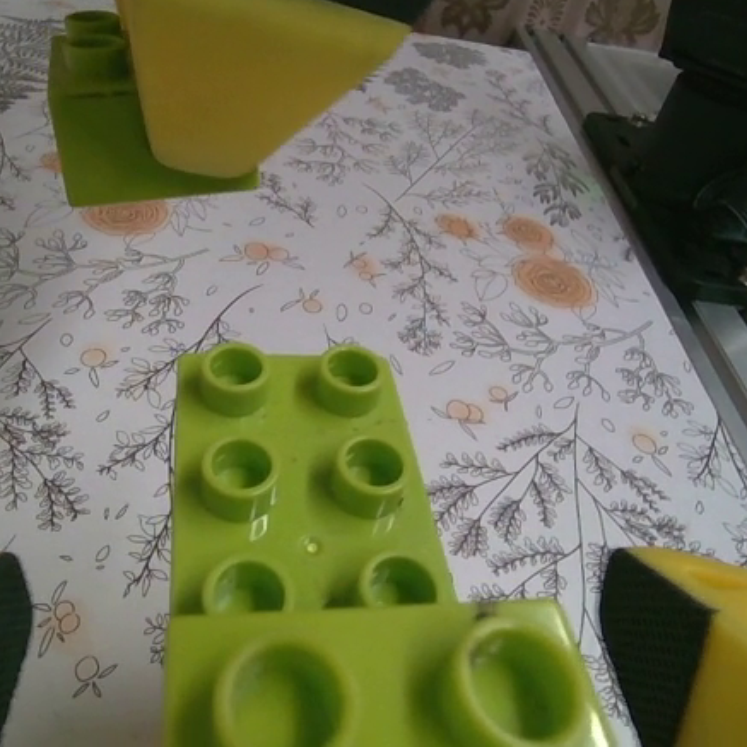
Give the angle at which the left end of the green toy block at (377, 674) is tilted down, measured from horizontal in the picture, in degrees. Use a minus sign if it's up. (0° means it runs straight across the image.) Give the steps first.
Ends: left (164, 673); right (603, 674)
Result: 0

